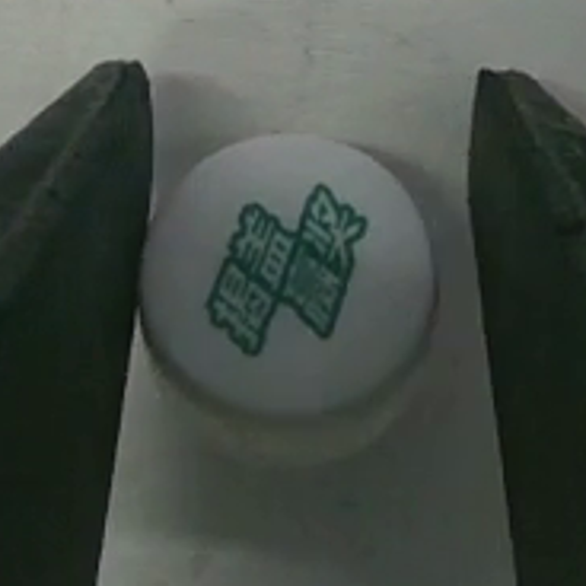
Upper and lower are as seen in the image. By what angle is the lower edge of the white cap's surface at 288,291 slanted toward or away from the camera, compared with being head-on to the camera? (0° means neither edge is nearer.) Toward by 2°.
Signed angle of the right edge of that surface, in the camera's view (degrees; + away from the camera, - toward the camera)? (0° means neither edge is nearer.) -3
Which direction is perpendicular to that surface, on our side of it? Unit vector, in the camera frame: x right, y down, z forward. (-0.05, -0.04, -1.00)
